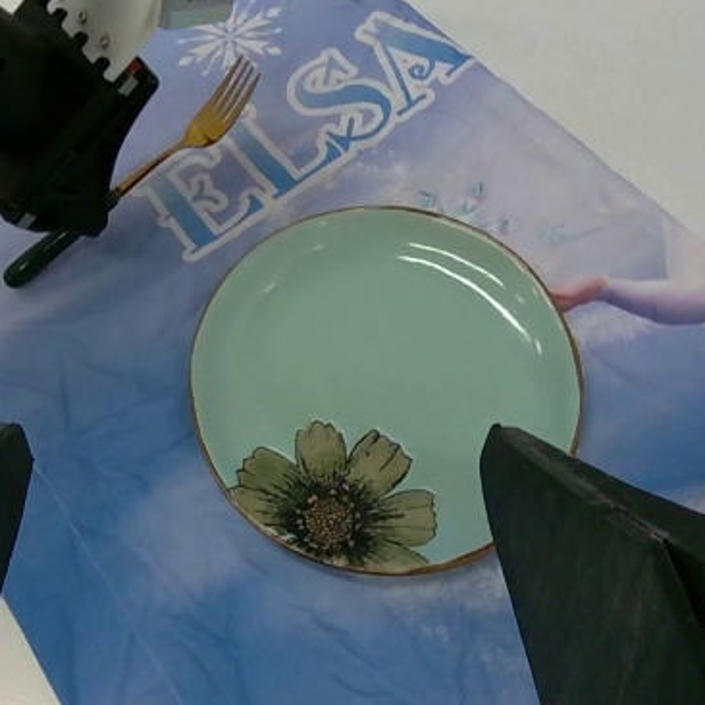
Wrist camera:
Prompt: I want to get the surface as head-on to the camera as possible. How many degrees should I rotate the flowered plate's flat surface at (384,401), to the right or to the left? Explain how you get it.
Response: Normal (right, down, forward): x=0.01, y=-0.39, z=-0.92
Result: turn it to the left by 3 degrees

